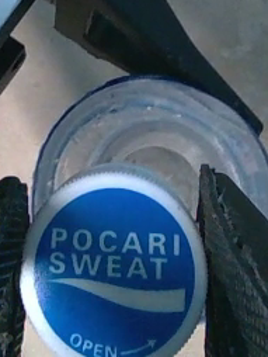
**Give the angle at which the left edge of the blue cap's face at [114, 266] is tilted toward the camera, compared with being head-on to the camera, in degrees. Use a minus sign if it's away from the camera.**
-3

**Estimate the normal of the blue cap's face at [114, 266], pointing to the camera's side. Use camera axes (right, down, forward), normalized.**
(-0.02, 0.00, -1.00)

